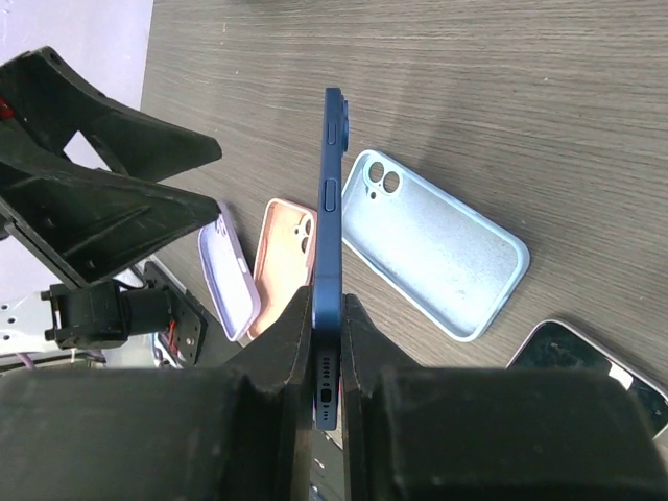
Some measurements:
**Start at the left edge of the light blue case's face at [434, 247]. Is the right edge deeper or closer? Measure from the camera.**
closer

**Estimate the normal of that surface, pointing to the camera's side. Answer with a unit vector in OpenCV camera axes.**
[-0.70, -0.01, -0.71]

